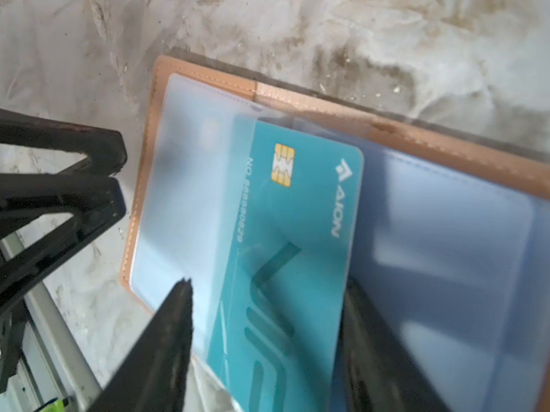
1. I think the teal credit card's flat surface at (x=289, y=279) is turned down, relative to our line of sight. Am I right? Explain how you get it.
Normal (right, down, forward): [-0.66, 0.13, -0.74]
Result: yes
